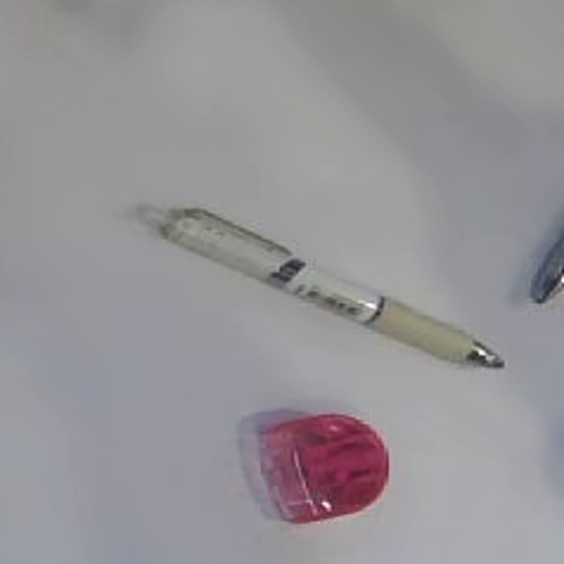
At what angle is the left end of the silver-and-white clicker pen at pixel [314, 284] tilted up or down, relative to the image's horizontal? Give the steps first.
Ends: left [145, 207]; right [501, 369]
Result: 24° up.
